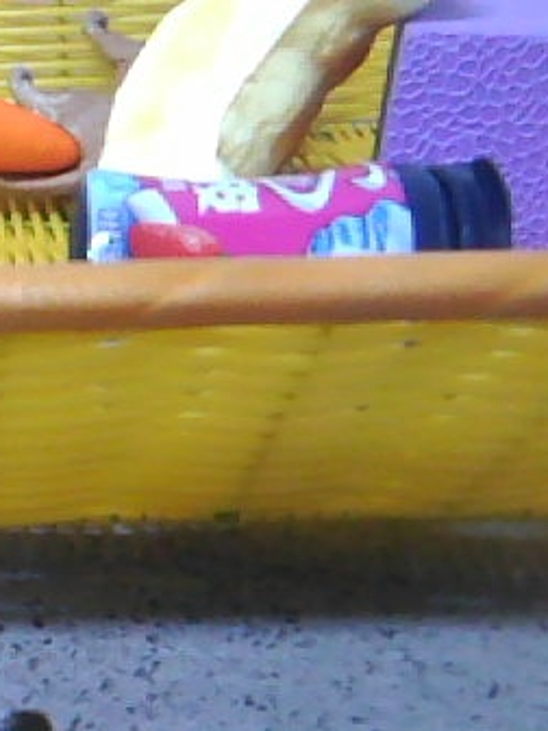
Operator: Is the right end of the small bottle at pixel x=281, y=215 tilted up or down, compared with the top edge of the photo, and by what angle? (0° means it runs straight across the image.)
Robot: up by 2°
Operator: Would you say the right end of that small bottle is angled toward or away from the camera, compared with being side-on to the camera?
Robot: away
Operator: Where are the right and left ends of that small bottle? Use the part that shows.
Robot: x=515, y=207 and x=72, y=223
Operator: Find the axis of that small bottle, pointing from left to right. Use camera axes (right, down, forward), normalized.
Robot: x=0.98, y=-0.01, z=0.22
